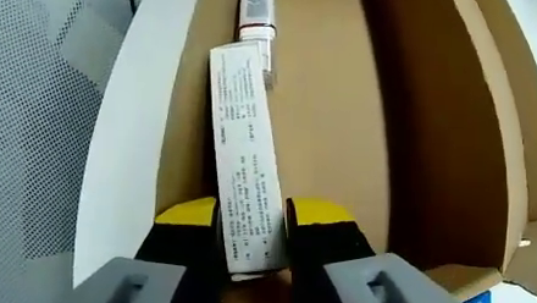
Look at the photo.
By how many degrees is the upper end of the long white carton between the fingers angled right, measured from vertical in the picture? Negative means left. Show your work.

Ends: upper x=233, y=44; lower x=258, y=272
Result: -6

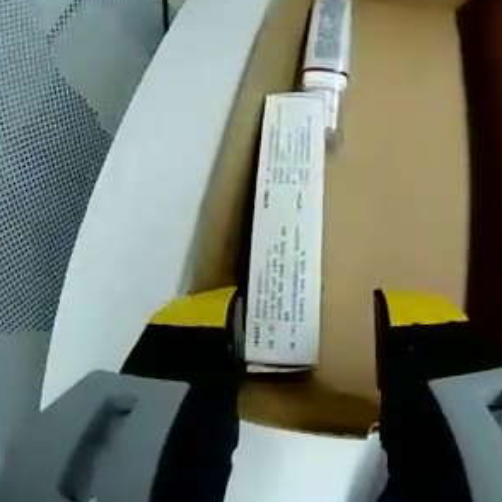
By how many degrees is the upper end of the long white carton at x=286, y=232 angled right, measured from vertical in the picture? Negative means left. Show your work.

Ends: upper x=294, y=93; lower x=281, y=370
Result: 3

